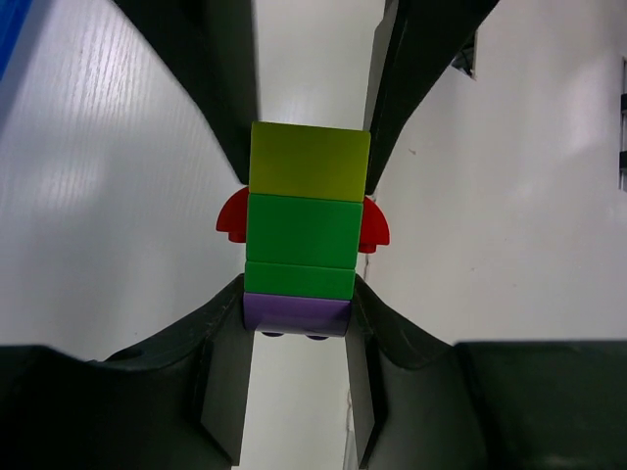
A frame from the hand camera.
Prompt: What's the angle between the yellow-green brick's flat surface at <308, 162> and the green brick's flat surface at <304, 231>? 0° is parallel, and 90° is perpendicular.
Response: 3°

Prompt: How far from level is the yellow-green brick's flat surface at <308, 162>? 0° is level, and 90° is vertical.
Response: 30°

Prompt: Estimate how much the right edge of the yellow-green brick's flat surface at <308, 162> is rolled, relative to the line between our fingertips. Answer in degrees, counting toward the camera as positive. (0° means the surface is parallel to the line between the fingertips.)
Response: -1

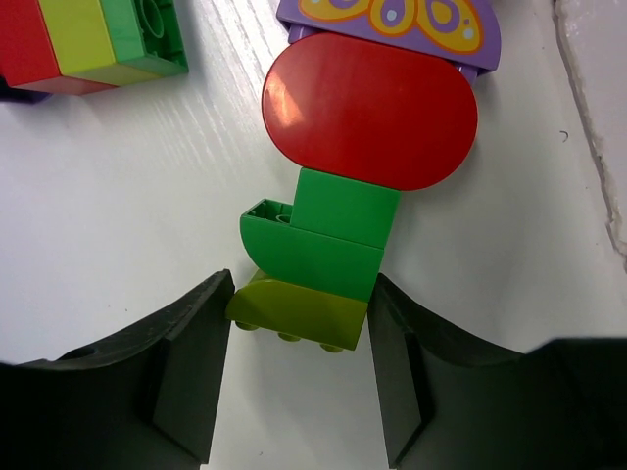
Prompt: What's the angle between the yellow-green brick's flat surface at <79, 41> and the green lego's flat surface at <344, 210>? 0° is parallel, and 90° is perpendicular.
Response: 2°

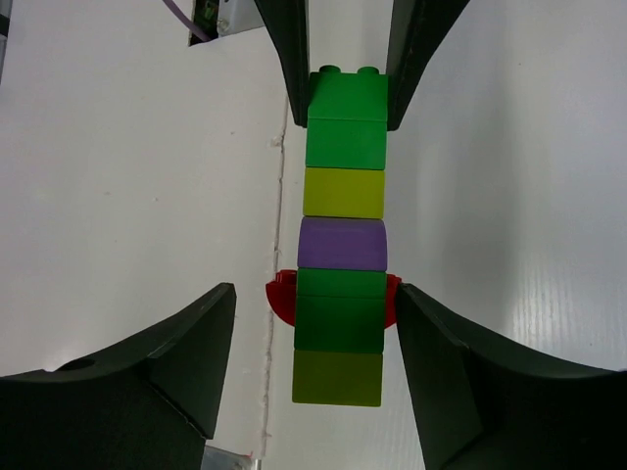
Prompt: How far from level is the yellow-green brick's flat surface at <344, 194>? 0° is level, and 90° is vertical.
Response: 23°

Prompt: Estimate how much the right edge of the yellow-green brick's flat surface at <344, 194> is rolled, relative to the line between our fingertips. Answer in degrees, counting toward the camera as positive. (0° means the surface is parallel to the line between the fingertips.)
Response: 2

